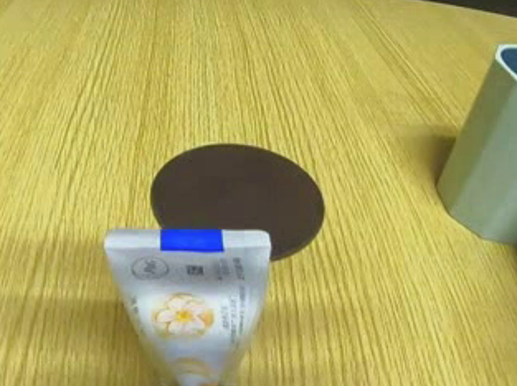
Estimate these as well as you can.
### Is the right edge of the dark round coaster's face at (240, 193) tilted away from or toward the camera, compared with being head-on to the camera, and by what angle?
10° away from the camera

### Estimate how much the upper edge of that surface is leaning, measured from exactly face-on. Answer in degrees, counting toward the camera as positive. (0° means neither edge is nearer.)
-46

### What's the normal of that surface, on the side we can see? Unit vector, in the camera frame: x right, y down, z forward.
x=0.15, y=-0.72, z=-0.68

